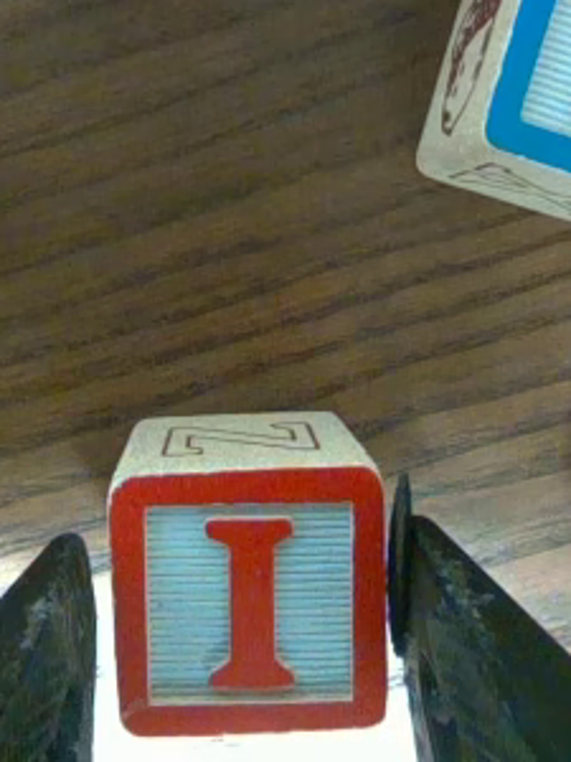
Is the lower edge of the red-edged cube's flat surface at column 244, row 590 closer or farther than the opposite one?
Farther
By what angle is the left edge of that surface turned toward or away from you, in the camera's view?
3° toward
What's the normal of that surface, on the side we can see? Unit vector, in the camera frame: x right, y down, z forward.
(0.09, 0.13, -0.99)
